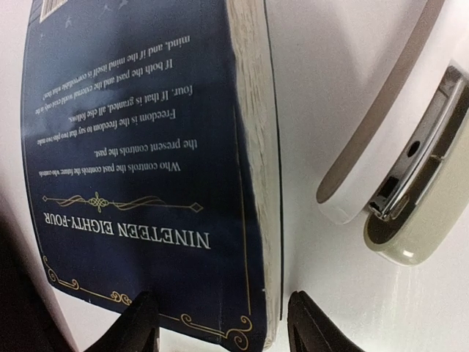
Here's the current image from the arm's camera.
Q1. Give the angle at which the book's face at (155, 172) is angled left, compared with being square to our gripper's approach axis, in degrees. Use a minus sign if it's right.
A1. 21

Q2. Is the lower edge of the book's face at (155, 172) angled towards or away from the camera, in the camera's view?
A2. Away from the camera.

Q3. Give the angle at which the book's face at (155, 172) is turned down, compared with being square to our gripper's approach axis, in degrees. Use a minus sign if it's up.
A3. -17

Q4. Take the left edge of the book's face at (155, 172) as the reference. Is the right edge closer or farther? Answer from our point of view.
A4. Closer.

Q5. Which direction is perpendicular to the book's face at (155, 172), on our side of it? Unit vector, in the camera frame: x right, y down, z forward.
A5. (-0.33, 0.16, -0.93)

